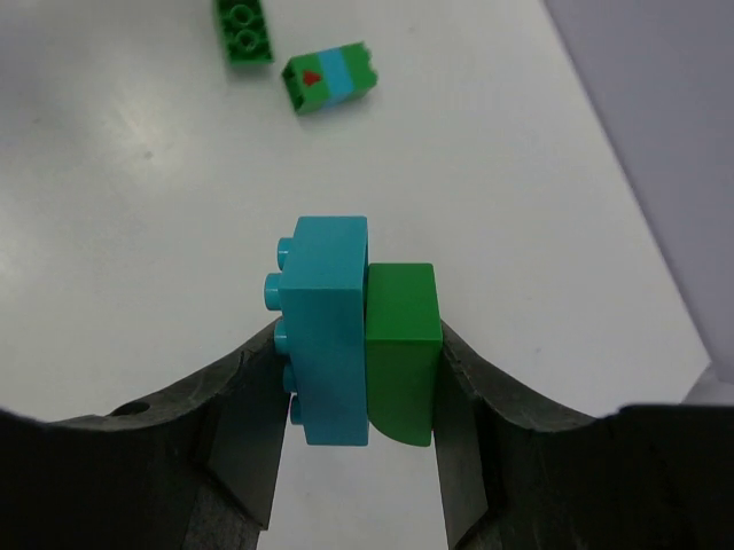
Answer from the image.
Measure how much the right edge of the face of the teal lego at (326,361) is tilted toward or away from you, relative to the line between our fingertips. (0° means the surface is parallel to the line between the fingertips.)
2° toward.
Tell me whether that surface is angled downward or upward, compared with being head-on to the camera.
Down.
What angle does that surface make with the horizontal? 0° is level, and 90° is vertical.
42°.
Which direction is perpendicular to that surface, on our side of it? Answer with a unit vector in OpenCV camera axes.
(-0.06, 0.60, -0.80)
